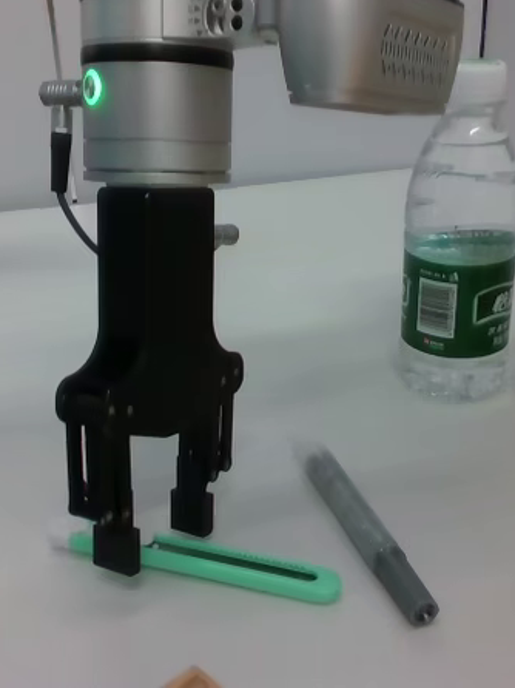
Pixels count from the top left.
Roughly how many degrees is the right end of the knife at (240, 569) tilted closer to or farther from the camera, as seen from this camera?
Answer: 15° closer to the camera.
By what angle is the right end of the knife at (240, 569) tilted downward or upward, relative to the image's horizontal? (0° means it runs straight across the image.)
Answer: 13° downward.
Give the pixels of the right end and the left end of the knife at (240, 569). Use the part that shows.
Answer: (341, 592) and (141, 547)
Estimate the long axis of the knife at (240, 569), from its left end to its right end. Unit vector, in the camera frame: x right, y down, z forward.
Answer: (0.95, 0.14, -0.27)
